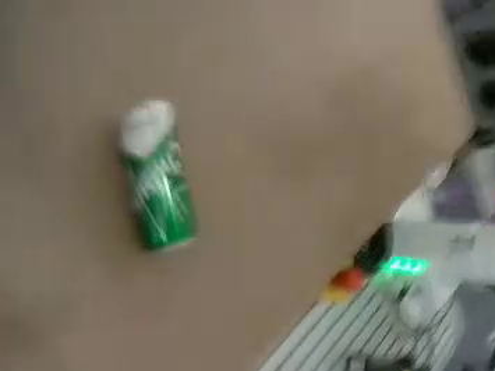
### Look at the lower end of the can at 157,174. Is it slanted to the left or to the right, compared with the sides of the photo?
to the right

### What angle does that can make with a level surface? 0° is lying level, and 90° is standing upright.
1 deg

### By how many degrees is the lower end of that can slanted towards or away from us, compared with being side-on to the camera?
0 deg

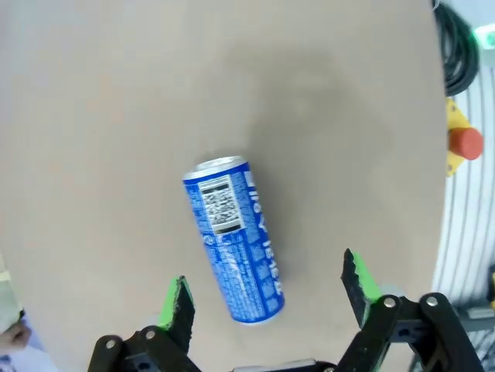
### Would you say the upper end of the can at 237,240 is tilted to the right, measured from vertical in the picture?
no

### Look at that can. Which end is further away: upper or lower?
the lower end

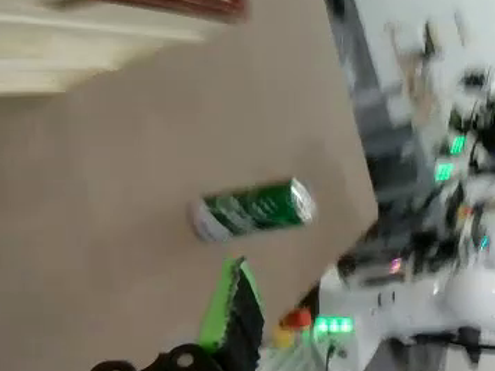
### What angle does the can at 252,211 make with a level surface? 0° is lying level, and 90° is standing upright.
87 deg

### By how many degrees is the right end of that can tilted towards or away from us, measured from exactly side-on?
32 deg towards us

